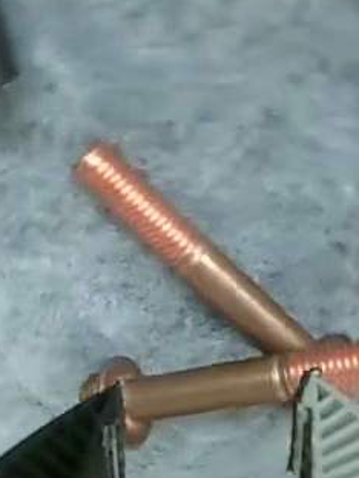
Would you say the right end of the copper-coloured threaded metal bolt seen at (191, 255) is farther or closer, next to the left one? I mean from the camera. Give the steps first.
Ends: right (299, 355); left (81, 155)
Axis, left to right (right, down, forward): [0.73, 0.67, 0.13]
Result: farther
